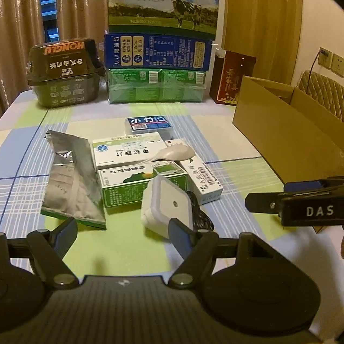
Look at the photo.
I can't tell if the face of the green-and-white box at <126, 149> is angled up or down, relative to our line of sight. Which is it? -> up
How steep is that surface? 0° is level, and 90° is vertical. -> 1°
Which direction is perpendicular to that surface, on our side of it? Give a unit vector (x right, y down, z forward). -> (0.16, -0.72, -0.68)
